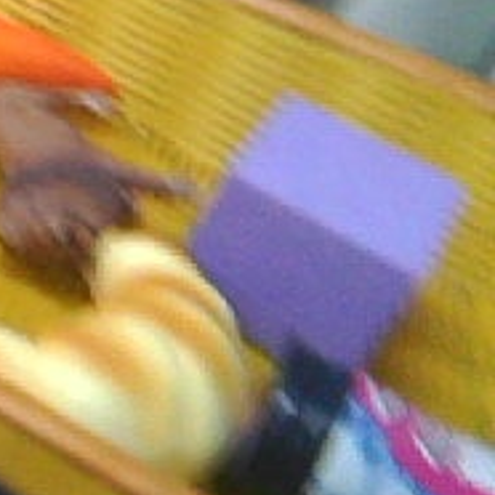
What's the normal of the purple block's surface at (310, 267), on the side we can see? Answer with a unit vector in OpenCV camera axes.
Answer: x=-0.32, y=0.41, z=-0.86
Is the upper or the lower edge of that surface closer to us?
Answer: Upper.
